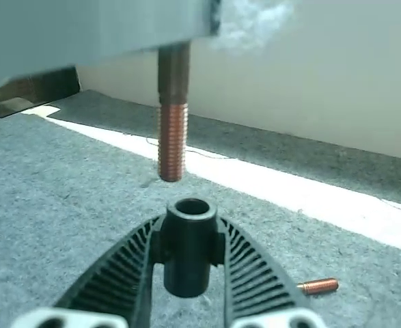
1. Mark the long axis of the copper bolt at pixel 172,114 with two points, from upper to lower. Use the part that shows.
174,42 and 169,181
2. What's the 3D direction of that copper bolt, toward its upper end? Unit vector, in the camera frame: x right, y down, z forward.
[0.08, -0.86, -0.51]
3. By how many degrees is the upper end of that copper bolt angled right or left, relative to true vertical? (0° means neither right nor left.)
7 deg right
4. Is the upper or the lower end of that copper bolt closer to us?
The upper end
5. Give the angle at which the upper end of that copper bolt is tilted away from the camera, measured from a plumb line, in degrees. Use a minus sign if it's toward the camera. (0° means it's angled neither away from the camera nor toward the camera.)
-1
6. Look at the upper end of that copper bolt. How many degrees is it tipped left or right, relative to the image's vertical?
2 deg right
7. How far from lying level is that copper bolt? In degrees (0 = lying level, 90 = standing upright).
82 deg
